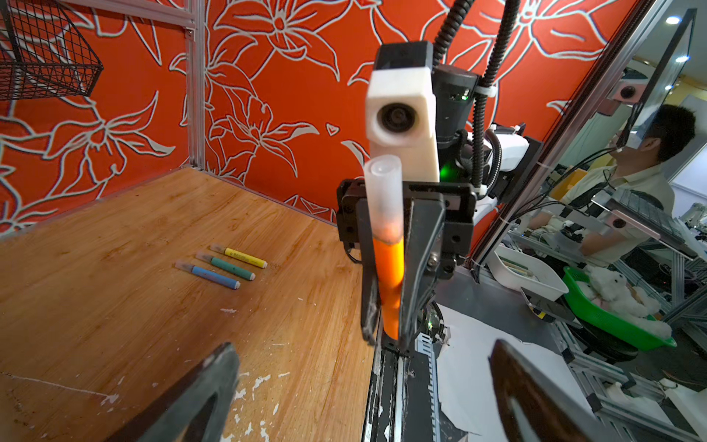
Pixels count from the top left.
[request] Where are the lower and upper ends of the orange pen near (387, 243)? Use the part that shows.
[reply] (392, 340) and (383, 155)
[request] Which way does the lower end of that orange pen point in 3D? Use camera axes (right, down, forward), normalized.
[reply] (0.12, 0.80, 0.58)
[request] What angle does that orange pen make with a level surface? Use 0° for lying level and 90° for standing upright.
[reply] 67 degrees
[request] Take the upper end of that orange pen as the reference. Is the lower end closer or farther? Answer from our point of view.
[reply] farther
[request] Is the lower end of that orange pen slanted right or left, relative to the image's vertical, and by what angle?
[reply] 3 degrees right
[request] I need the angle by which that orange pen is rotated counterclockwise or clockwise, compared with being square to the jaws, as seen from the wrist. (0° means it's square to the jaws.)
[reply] 6 degrees counterclockwise
